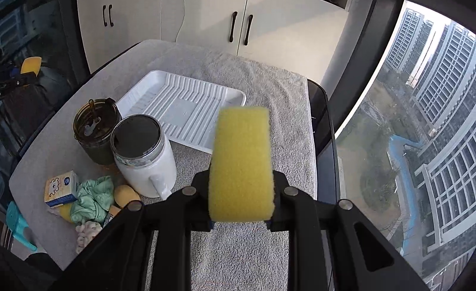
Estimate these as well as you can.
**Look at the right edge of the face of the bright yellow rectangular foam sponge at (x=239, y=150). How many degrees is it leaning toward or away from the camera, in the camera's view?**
3° toward the camera

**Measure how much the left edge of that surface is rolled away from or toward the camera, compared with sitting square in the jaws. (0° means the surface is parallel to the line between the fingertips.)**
3° away from the camera

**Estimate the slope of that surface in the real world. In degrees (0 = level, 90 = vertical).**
15°

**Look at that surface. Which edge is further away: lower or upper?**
the upper edge

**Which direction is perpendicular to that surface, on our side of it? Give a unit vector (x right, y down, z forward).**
x=-0.05, y=-0.45, z=-0.89

